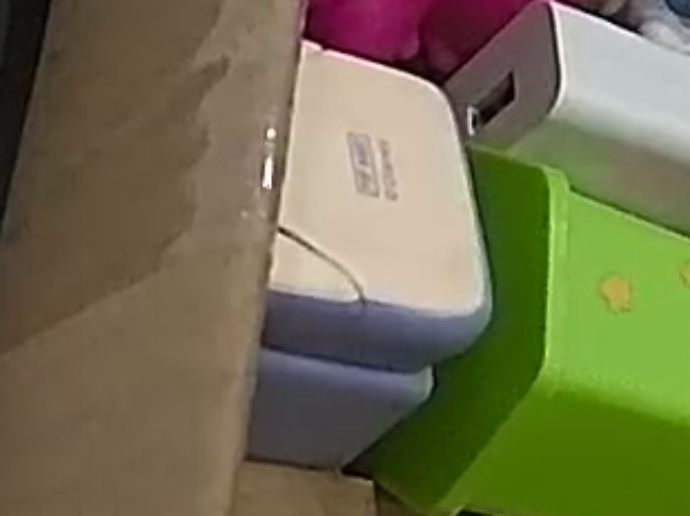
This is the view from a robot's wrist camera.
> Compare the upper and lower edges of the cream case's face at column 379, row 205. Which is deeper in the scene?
The upper edge
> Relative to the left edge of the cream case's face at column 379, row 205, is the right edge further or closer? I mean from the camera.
Further
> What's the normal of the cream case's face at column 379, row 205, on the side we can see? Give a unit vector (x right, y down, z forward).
[0.48, -0.48, -0.74]
